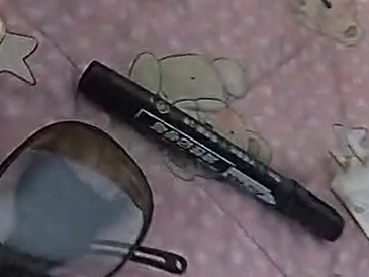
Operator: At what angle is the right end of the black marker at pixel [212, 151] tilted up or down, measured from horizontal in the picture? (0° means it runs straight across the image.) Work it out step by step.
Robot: Ends: right [339, 234]; left [82, 74]
Result: 32 degrees down
